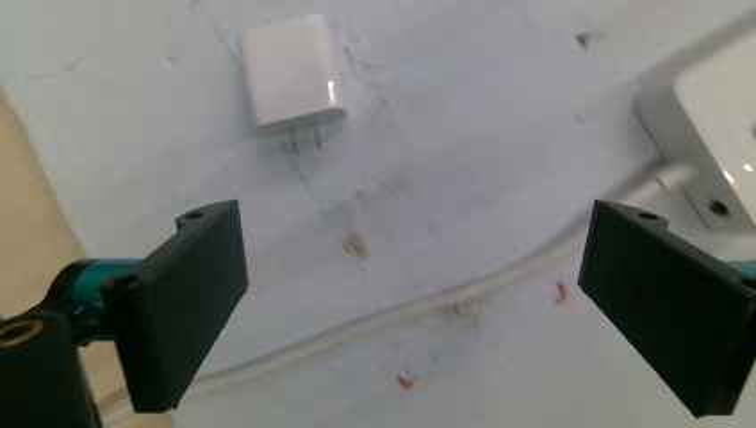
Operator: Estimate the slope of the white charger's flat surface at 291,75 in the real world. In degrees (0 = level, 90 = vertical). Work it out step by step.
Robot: Normal (right, down, forward): [-0.06, -0.02, -1.00]
Up: [-0.07, -0.01, -1.00]
Result: 1°.
